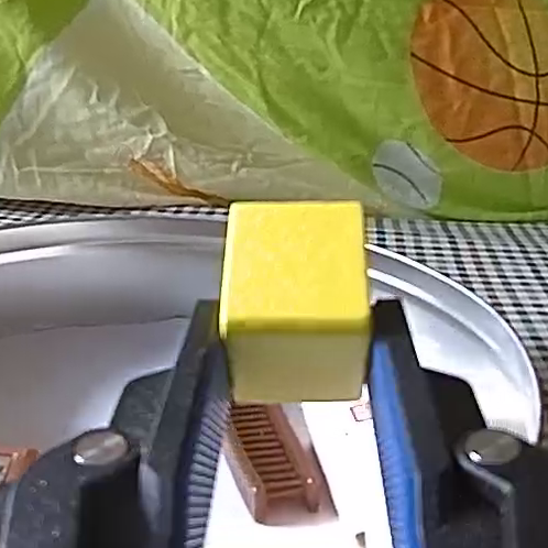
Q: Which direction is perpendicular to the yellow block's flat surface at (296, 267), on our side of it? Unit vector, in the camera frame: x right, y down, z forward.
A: x=-0.06, y=-0.57, z=-0.82
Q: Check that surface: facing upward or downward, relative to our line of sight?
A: up
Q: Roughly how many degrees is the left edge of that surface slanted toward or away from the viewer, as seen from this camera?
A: away by 2°
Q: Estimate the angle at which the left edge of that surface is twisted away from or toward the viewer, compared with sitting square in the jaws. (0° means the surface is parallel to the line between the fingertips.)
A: away by 3°
